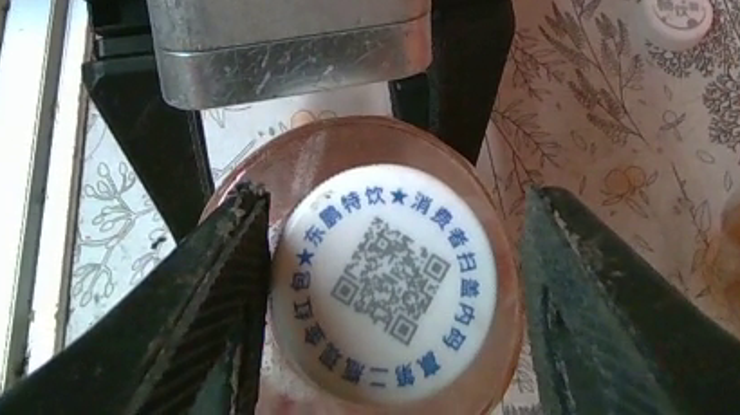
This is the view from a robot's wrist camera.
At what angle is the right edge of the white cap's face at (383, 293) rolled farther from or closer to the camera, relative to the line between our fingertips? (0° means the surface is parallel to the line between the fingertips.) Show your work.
Normal (right, down, forward): [-0.02, 0.17, -0.99]
Line between the fingertips: [1.00, -0.01, -0.04]
Result: Farther by 1°.
